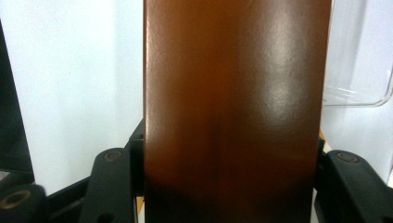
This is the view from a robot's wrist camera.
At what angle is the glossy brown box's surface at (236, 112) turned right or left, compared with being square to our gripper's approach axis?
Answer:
left by 2°
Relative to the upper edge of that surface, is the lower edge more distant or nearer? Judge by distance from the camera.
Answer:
more distant
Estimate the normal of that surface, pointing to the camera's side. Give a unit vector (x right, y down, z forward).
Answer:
(-0.03, 0.14, -0.99)
